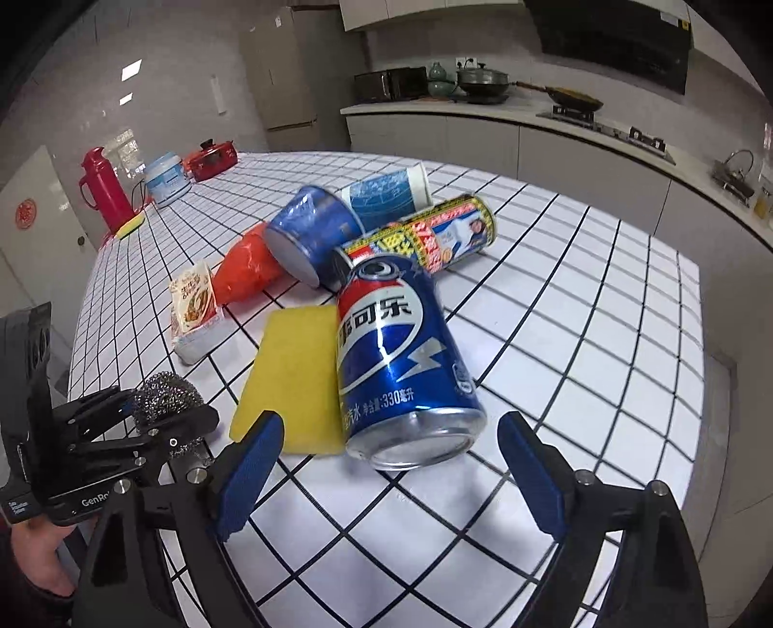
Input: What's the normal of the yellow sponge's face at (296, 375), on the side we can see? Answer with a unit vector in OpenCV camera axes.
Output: (-0.17, -0.66, -0.73)
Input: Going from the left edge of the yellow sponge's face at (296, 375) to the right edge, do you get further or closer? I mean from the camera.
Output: Closer
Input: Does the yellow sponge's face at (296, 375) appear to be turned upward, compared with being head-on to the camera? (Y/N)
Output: Y
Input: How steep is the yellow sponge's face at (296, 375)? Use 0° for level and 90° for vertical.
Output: 2°
